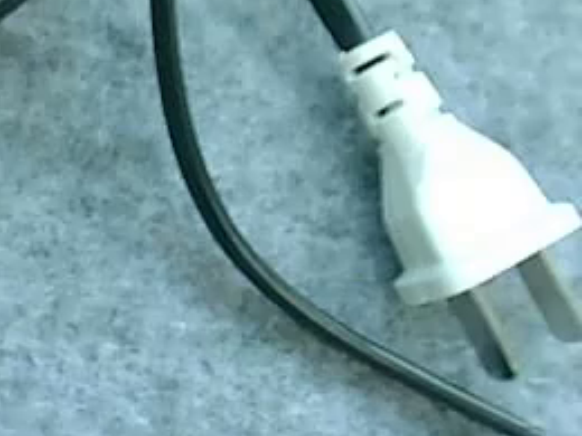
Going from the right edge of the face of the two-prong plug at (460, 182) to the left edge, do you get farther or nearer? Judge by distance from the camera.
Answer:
nearer
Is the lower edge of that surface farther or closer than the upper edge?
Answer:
closer
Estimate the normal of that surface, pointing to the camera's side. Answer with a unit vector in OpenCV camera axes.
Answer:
x=0.38, y=-0.36, z=-0.85
